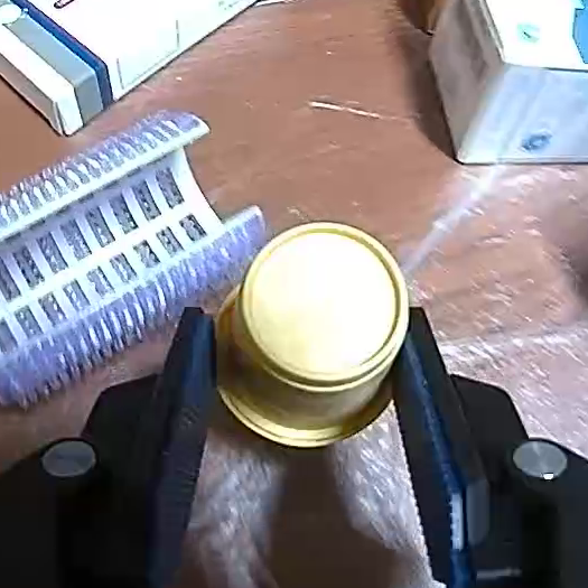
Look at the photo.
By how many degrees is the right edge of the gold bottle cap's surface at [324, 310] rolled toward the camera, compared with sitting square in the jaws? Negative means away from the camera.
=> -5
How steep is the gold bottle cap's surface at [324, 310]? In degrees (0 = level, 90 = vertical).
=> 3°.
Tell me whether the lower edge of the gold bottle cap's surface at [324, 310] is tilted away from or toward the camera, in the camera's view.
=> Toward the camera.
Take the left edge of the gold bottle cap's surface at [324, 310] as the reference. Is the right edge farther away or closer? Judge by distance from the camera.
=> Farther away.
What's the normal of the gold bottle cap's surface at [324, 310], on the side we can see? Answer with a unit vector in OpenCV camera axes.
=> [0.09, -0.37, -0.92]
